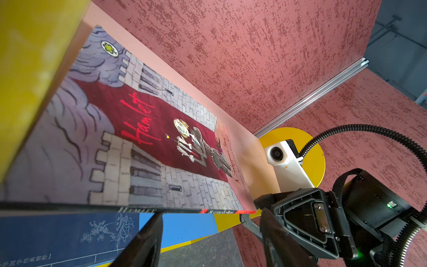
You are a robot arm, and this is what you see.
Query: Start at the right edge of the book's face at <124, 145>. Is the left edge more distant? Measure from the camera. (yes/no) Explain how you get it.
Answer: Normal (right, down, forward): [0.75, -0.53, -0.39]
Result: No.
